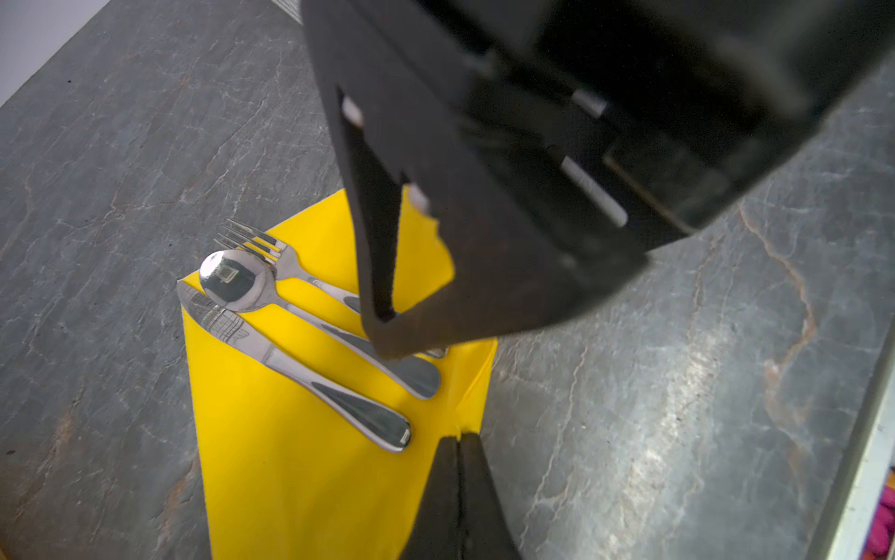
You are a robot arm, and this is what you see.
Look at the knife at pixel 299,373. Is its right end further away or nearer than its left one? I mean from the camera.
nearer

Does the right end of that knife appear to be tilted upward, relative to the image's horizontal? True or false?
false

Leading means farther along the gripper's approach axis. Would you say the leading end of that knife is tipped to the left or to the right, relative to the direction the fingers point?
left

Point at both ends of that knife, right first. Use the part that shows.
408,443 and 169,290

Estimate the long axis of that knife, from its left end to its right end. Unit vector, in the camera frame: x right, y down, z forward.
x=0.88, y=0.36, z=-0.31

